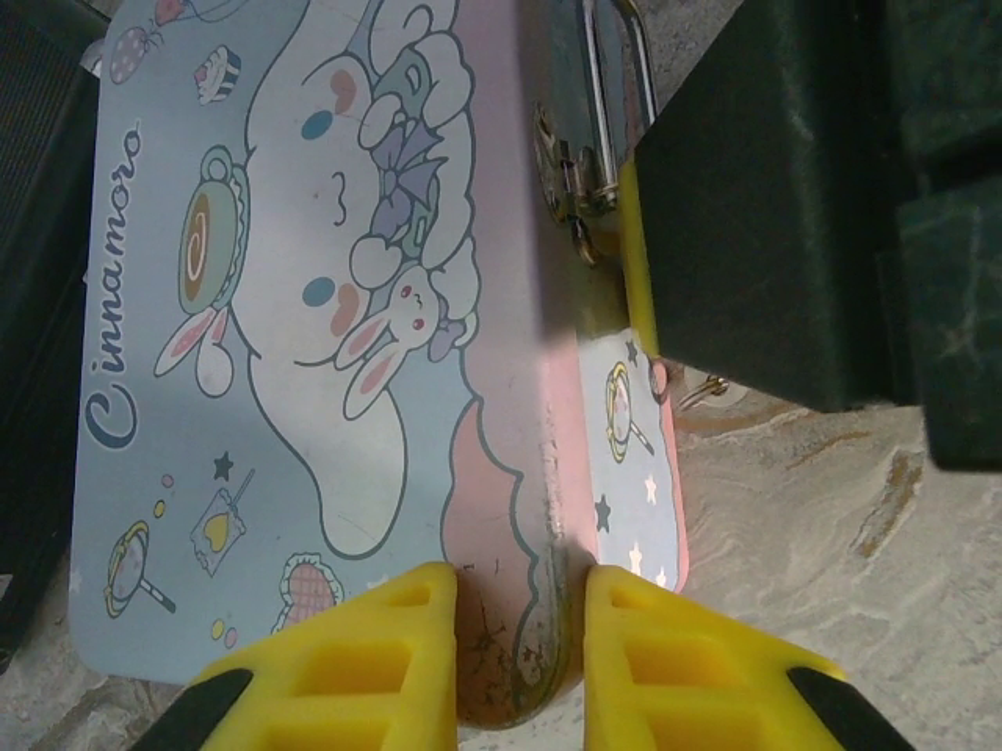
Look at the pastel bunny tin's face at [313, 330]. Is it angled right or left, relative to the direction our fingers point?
left

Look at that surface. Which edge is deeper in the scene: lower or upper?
upper

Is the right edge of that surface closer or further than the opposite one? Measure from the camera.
closer

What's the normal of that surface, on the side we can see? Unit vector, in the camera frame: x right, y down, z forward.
x=-0.49, y=-0.11, z=-0.87

